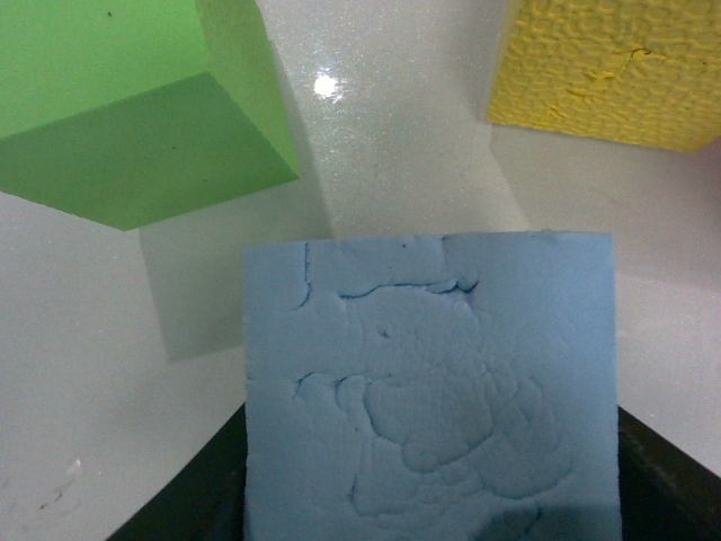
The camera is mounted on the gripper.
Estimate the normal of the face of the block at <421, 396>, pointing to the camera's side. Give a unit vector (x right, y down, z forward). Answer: (-0.08, -0.13, -0.99)
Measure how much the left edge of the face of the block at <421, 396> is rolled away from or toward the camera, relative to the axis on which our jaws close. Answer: 5 deg away
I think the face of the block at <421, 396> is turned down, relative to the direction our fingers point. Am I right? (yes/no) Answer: no
